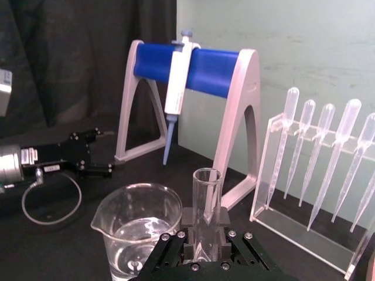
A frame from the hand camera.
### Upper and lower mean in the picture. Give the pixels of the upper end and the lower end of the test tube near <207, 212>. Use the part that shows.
<209, 168> and <206, 262>

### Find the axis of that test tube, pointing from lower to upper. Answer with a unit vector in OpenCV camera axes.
x=0.00, y=-0.97, z=-0.25

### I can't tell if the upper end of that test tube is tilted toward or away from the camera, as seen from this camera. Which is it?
Toward.

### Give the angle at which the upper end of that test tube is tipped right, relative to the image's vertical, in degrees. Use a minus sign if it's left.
2

